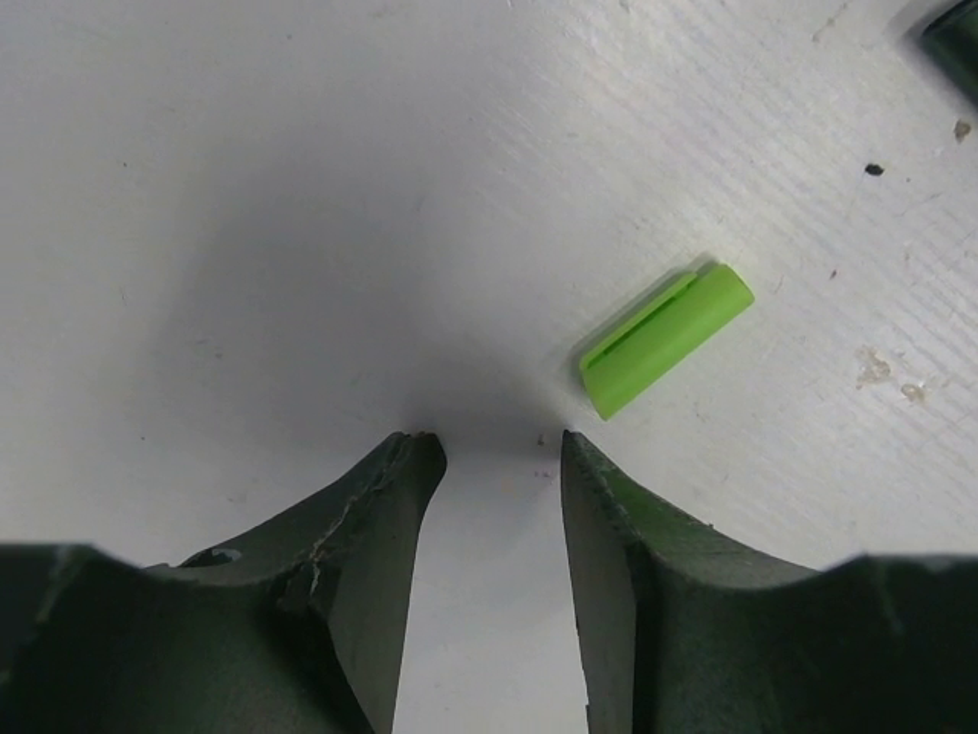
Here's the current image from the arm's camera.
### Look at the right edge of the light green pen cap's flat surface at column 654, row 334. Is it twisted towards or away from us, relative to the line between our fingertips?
Towards.

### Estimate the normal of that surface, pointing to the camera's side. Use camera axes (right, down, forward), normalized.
x=-0.35, y=-0.02, z=-0.94

